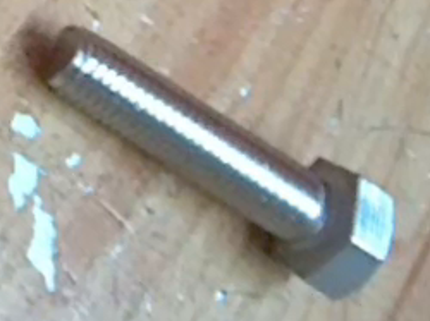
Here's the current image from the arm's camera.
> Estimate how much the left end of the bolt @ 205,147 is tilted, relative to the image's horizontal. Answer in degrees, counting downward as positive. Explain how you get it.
Ends: left 52,44; right 383,265
Result: -34
